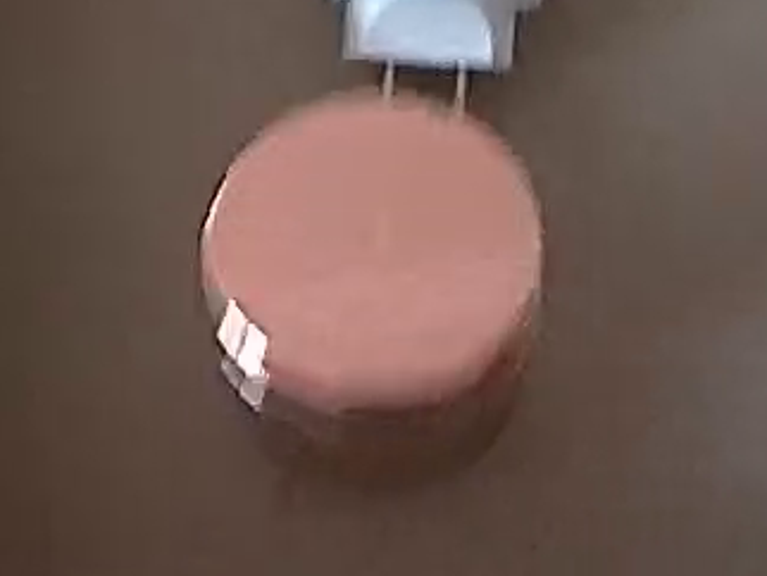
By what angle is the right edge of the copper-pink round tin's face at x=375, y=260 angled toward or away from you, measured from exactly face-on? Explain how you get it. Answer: Normal (right, down, forward): [0.02, -0.33, -0.94]
Result: Away by 1 degree.
